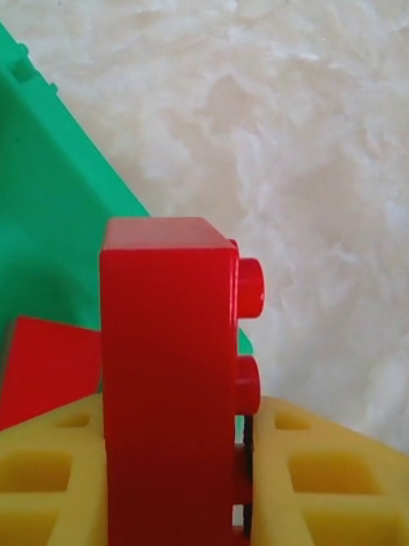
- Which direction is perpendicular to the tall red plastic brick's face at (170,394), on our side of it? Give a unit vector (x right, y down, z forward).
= x=0.12, y=0.25, z=-0.96
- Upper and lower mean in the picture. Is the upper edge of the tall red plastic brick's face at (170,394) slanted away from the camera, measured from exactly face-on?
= No.
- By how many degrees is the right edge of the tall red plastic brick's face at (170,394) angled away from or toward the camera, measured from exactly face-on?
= Away by 4 degrees.
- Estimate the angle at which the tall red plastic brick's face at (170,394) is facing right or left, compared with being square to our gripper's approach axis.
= Right by 5 degrees.
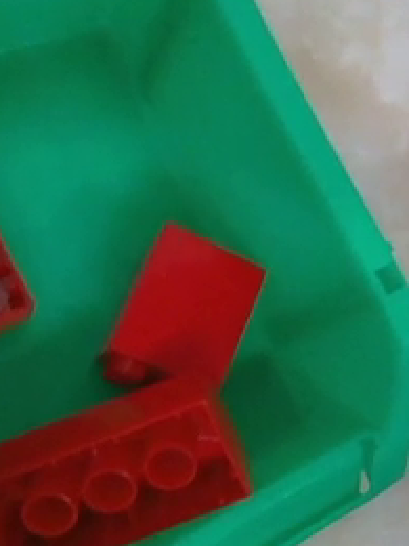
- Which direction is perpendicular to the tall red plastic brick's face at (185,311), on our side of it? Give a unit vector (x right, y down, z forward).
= x=0.19, y=-0.24, z=-0.95
